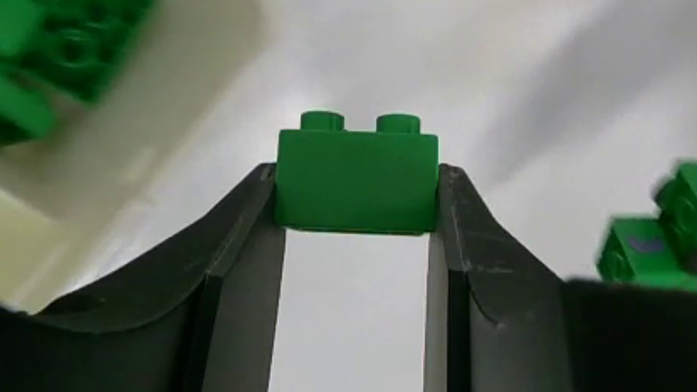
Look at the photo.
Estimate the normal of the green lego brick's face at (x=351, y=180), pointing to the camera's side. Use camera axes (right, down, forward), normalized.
x=-0.02, y=-0.03, z=-1.00
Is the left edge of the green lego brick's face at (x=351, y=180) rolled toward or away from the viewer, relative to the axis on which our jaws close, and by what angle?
1° toward the viewer.
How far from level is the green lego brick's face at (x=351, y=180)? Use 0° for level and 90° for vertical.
40°.
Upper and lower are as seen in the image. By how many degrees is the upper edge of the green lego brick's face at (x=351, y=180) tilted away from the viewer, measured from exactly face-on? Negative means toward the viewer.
3
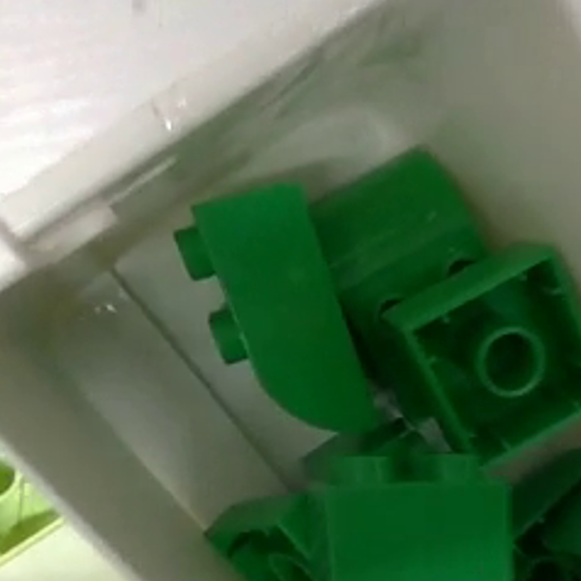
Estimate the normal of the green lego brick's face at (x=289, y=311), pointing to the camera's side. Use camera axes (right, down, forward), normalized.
x=0.06, y=0.02, z=-1.00
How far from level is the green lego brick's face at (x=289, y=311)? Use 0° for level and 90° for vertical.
2°.
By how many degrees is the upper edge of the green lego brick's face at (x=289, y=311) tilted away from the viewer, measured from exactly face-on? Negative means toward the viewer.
-2
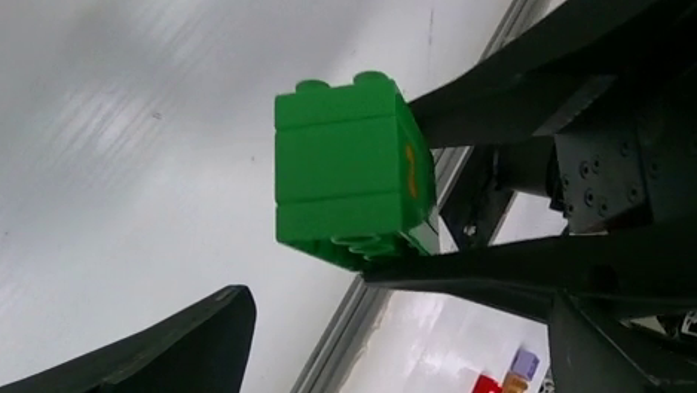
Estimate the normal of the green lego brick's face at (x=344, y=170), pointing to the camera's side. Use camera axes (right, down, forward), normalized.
x=-0.30, y=-0.23, z=-0.92
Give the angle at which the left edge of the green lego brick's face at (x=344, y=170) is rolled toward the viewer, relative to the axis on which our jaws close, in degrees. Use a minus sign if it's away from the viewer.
-11
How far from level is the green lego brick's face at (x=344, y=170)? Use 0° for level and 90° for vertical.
73°.
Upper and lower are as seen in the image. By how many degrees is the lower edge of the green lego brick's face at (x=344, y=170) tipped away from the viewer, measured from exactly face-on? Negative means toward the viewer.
-17
